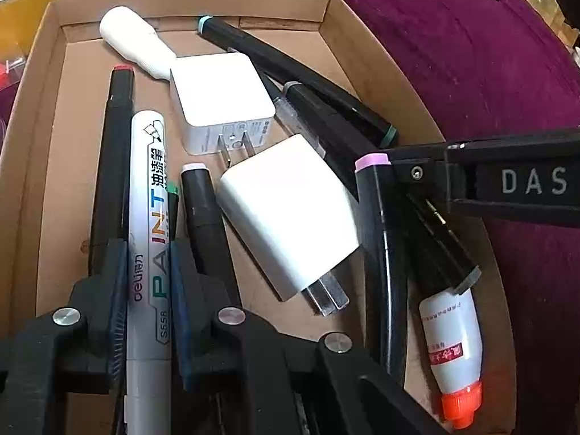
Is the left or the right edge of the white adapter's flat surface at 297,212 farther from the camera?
Right
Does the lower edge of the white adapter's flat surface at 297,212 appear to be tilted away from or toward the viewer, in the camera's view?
Toward
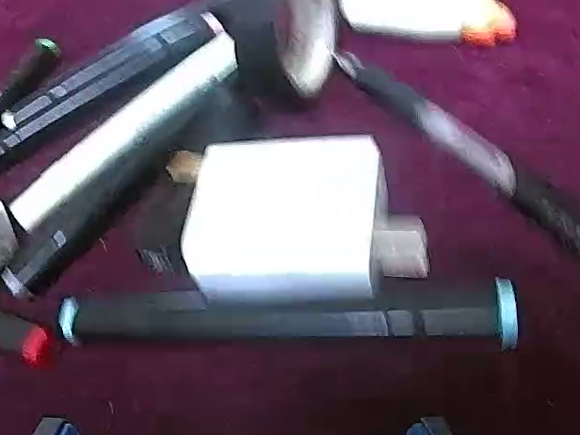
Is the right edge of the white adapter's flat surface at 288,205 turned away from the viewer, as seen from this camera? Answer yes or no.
No
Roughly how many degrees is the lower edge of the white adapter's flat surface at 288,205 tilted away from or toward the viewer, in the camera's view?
Toward by 36°
